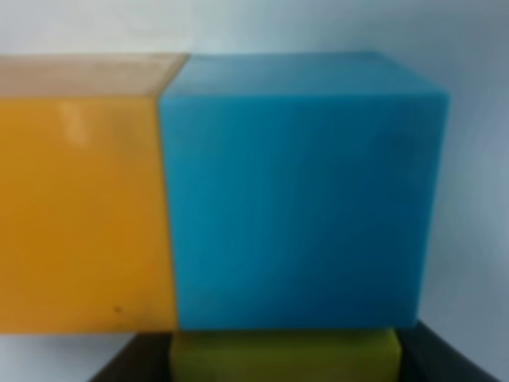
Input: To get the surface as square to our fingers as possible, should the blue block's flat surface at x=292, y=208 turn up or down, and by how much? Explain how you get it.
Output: Normal (right, down, forward): x=0.04, y=0.38, z=-0.93
Fingers: x=-0.01, y=-0.38, z=0.93
Result: 0 degrees
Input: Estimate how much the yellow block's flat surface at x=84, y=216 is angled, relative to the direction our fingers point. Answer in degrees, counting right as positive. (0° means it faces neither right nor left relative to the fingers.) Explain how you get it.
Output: Normal (right, down, forward): x=0.02, y=0.38, z=-0.93
Fingers: x=-0.01, y=-0.38, z=0.93
Result: 1
